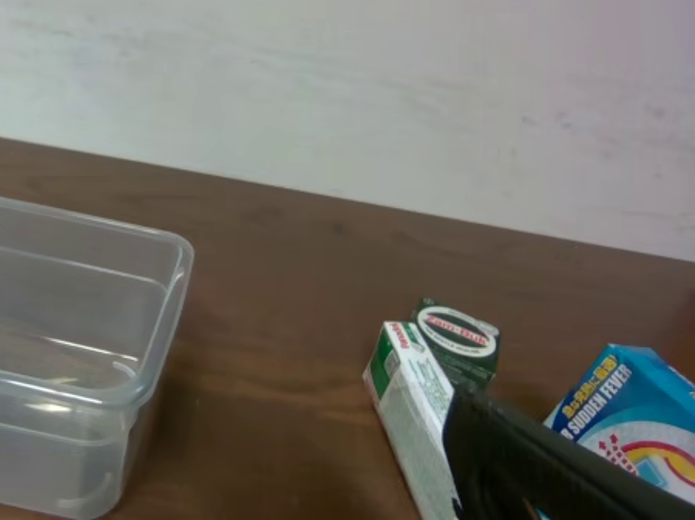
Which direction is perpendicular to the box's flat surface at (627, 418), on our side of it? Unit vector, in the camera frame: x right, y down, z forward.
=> (-0.87, -0.11, -0.49)
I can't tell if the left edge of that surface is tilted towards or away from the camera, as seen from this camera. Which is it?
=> away
